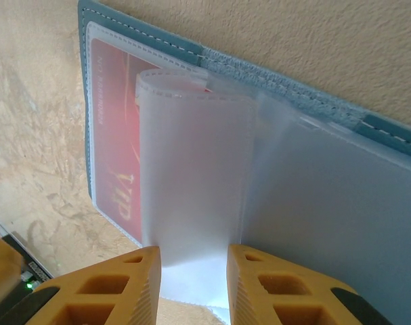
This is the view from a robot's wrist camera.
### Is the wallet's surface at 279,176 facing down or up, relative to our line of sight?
down

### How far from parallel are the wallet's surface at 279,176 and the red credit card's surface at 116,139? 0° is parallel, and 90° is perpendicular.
3 degrees

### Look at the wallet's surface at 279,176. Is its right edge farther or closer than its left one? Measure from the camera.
closer

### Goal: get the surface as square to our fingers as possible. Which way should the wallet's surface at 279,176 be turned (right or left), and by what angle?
turn it 33 degrees right

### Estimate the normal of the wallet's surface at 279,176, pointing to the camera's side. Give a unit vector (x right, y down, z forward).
(-0.53, 0.37, -0.76)

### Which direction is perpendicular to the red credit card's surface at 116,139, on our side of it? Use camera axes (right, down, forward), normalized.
(-0.56, 0.38, -0.74)

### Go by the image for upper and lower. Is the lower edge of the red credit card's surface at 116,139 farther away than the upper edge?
yes

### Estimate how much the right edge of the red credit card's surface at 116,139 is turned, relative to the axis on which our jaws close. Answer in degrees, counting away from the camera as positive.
-36

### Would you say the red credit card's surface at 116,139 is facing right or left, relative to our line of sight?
left

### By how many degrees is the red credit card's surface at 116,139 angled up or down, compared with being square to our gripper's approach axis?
1 degree down

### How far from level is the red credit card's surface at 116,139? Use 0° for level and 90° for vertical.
2 degrees

